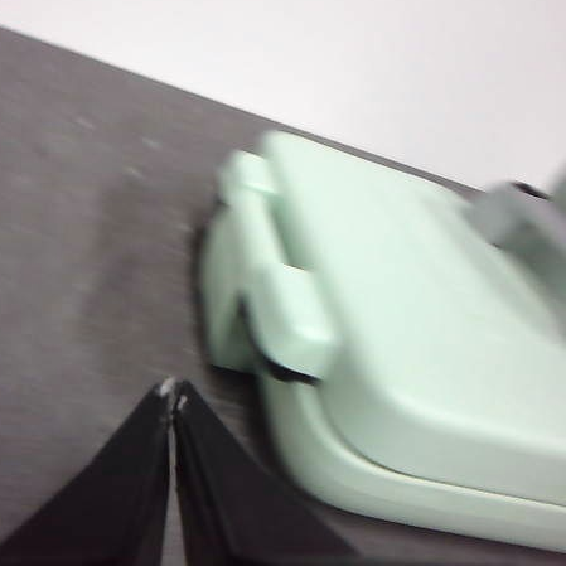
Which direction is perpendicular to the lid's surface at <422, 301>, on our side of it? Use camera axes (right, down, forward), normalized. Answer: [0.42, -0.76, -0.50]
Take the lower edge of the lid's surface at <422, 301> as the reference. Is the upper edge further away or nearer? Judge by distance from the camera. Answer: Further away
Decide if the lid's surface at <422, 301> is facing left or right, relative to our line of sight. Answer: Right
